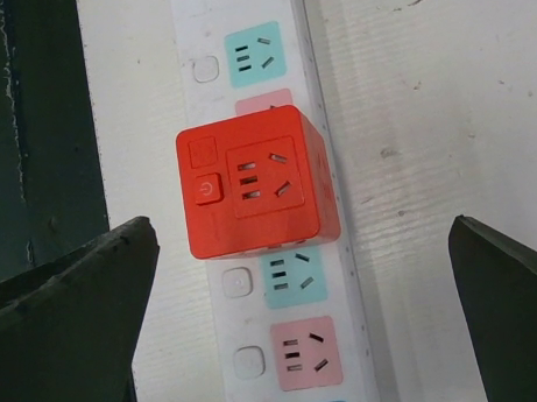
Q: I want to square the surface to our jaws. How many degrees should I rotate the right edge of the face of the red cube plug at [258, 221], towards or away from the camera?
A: turn it 12° away from the camera
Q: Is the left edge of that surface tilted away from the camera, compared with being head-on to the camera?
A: yes
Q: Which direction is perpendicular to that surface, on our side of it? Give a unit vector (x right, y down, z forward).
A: (-0.28, -0.10, -0.95)
